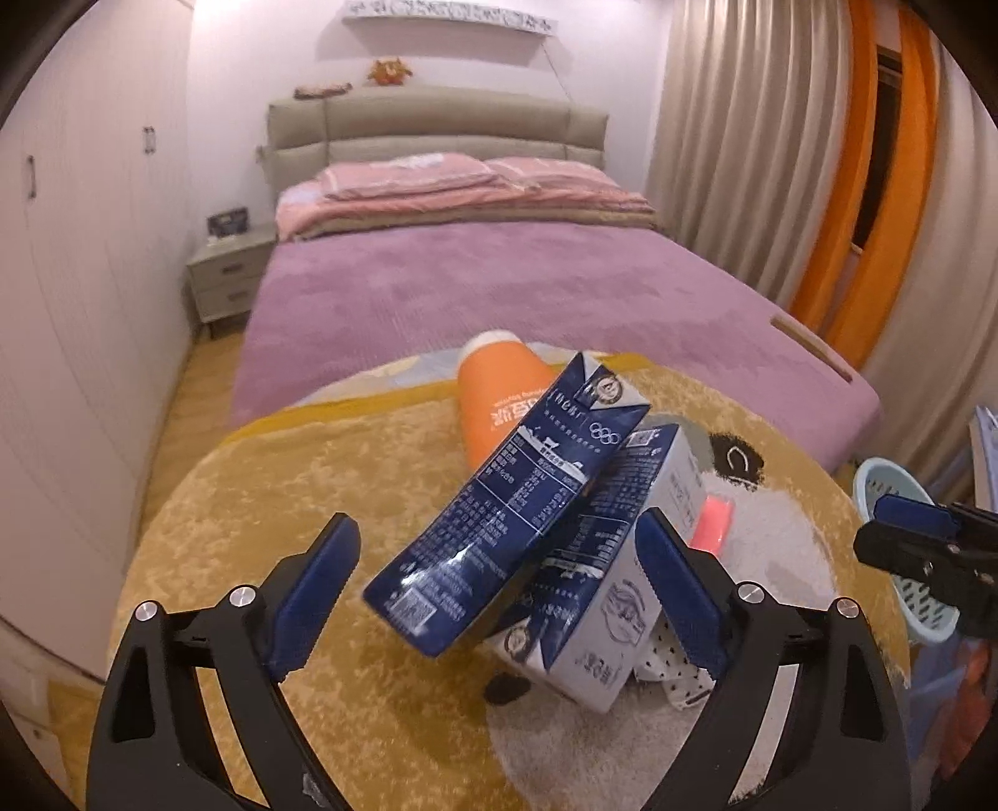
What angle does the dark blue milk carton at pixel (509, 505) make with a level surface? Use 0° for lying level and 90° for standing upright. 24 deg
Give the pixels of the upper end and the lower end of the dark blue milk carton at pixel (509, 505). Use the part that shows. (615, 373) and (396, 630)
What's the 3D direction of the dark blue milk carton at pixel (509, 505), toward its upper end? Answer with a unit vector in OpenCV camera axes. x=0.65, y=-0.73, z=0.23
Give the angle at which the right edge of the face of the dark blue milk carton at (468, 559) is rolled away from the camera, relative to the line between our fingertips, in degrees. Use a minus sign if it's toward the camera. -6
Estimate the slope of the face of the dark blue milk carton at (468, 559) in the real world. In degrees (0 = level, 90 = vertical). 23 deg
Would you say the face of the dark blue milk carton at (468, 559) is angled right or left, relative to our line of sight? left
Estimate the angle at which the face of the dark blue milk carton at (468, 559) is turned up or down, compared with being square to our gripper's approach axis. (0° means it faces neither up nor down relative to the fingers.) up by 38 deg
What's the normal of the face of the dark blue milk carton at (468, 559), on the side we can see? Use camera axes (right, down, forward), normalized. x=-0.09, y=-0.41, z=-0.91
